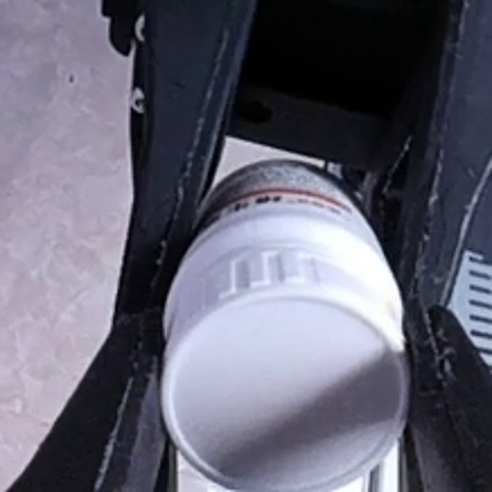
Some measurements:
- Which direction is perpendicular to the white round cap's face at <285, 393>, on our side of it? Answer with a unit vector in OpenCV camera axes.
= [0.03, 0.34, -0.94]
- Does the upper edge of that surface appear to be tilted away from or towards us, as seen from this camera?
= Towards.
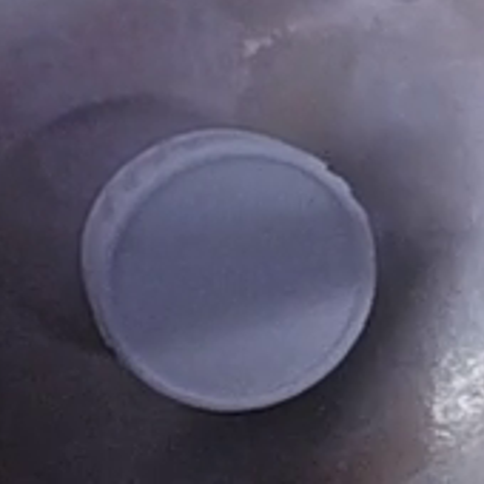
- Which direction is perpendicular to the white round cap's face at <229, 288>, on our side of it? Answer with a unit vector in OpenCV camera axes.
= [0.21, 0.22, -0.95]
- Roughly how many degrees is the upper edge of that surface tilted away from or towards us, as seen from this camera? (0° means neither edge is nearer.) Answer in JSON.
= {"direction": "towards", "degrees": 16}
